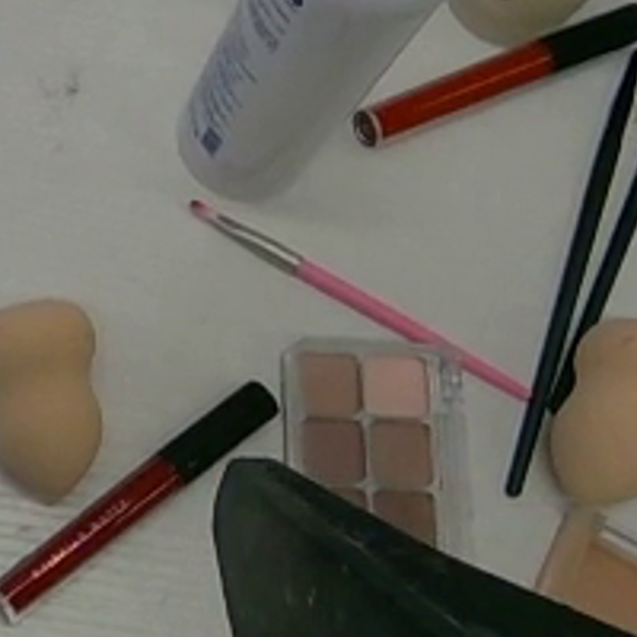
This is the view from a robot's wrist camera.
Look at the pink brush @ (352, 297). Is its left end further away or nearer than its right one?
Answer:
nearer
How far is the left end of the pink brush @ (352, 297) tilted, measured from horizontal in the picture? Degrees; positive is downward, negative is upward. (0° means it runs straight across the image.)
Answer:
-29
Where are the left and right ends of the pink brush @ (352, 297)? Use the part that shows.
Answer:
(189, 206) and (528, 395)
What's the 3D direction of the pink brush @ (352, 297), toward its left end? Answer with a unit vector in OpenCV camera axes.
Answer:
(-0.85, -0.50, -0.15)
